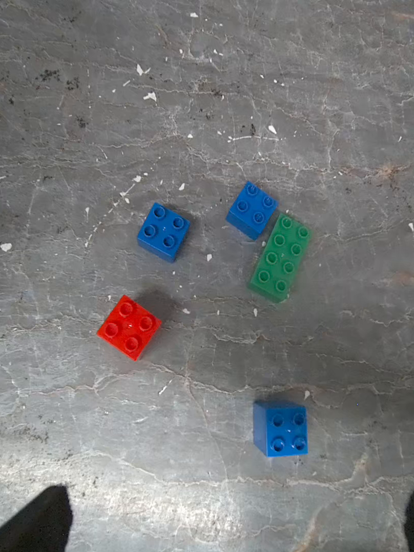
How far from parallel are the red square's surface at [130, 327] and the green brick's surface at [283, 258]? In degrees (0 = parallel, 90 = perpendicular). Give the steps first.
Normal (right, down, forward): [0.08, -0.22, -0.97]
Other normal: [0.03, -0.24, -0.97]
Result: 3°.
